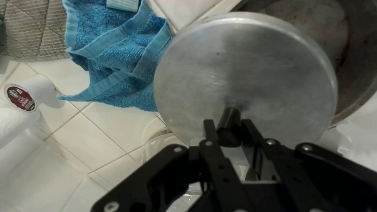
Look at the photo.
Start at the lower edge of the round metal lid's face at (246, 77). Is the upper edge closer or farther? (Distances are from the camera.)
Closer
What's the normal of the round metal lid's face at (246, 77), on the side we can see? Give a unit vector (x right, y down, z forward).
[-0.30, 0.56, -0.77]
